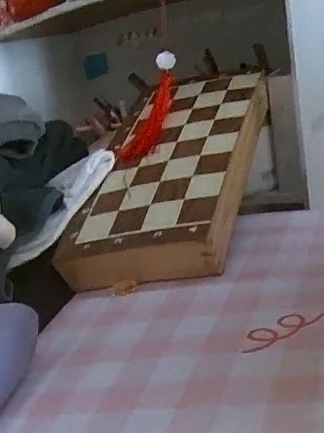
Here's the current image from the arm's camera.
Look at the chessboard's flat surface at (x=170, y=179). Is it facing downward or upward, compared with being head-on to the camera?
Up.

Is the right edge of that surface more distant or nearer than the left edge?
Nearer.

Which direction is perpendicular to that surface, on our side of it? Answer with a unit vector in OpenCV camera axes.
[-0.36, -0.71, -0.61]

